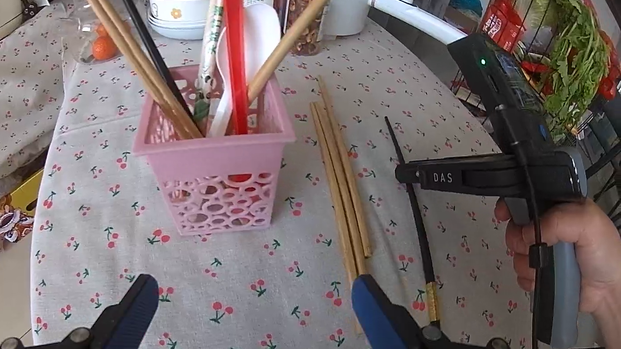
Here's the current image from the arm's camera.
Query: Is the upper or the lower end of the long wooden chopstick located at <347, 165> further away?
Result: upper
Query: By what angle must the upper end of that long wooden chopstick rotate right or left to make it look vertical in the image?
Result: turn it 15° right
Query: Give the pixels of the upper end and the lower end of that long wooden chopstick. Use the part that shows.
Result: <318, 76> and <368, 257>
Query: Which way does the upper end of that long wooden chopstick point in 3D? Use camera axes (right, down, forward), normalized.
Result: [-0.13, -0.79, 0.60]
